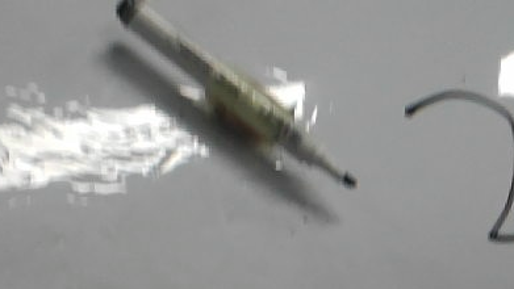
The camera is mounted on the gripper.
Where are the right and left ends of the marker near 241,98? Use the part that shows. 354,187 and 119,2
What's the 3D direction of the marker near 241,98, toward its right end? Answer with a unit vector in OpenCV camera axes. x=0.80, y=0.61, z=0.01
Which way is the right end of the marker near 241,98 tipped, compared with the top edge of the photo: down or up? down
